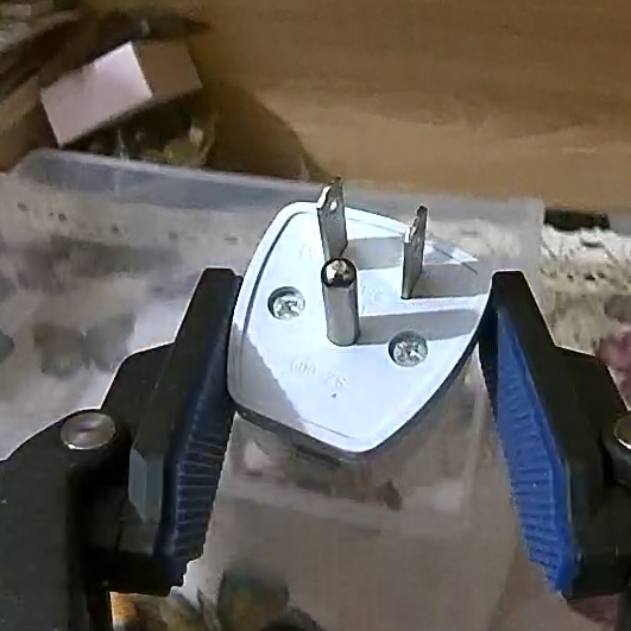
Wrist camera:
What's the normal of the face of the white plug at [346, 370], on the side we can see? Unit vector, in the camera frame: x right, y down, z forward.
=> [-0.20, -0.46, -0.87]
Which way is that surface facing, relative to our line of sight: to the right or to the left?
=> left
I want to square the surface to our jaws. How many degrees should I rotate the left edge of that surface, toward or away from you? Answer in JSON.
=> {"turn": "toward", "degrees": 9}
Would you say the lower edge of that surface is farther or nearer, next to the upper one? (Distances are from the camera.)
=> nearer
